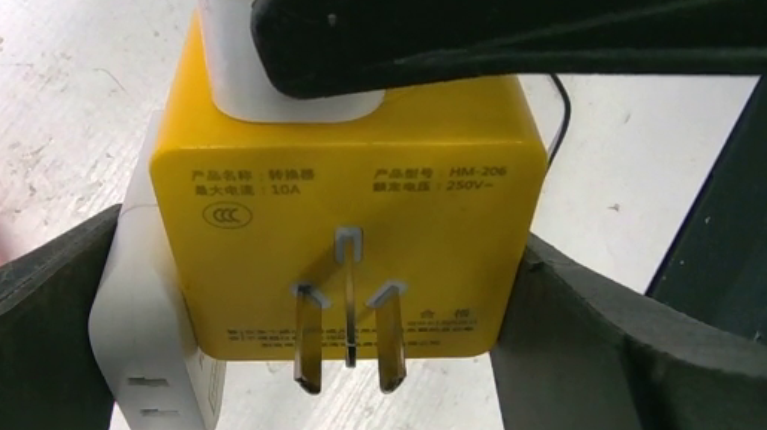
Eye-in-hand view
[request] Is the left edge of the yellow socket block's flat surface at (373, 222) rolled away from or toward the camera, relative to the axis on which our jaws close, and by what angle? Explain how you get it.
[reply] Normal (right, down, forward): (0.08, 0.66, -0.75)
Line between the fingertips: (1.00, 0.00, 0.07)
Result: 2 degrees toward
